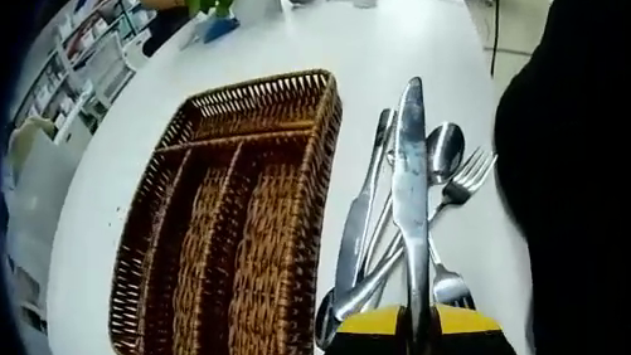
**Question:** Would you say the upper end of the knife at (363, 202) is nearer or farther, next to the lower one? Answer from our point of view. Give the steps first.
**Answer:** Ends: upper (391, 110); lower (340, 296)
Axis, lower to upper (right, down, forward): [0.33, -0.83, 0.44]
Result: farther

